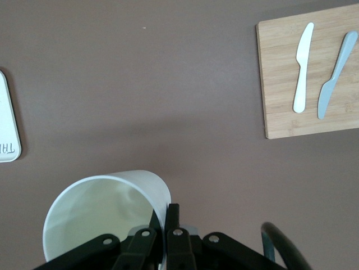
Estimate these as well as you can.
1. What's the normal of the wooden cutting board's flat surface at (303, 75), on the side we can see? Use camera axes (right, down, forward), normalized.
(-0.06, 0.16, -0.99)
